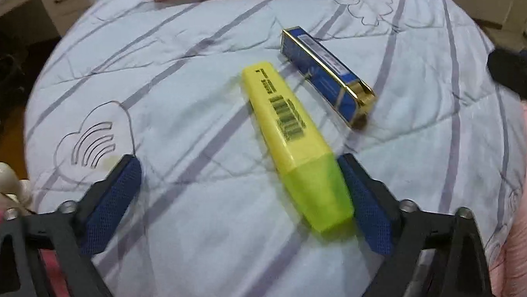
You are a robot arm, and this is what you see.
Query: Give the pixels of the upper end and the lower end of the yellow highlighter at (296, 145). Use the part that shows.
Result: (252, 64) and (336, 226)
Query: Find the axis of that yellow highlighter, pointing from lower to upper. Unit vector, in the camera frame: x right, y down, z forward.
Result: (-0.35, -0.82, 0.45)
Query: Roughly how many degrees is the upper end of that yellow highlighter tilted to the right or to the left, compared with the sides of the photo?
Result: To the left by 27°.
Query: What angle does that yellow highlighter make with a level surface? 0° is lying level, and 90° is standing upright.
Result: 0°.
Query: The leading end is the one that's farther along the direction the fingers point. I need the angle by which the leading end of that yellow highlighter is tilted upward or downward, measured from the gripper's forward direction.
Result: Upward by 29°.
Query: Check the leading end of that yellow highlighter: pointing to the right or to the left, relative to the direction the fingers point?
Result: To the left.
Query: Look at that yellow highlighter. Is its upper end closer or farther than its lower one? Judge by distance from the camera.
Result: Farther.
